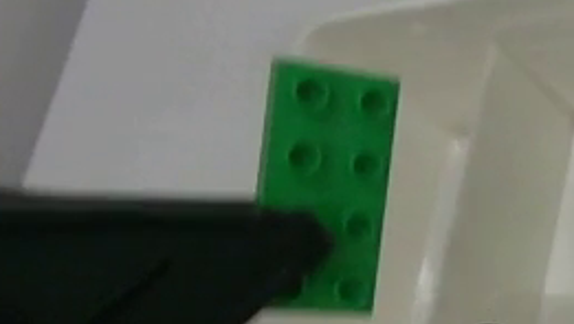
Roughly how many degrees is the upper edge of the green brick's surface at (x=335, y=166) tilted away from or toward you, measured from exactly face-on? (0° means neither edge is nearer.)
4° away from me.
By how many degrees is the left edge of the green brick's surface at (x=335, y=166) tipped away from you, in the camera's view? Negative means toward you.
-11
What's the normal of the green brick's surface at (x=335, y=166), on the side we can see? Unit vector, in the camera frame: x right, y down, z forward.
[0.14, -0.07, -0.99]
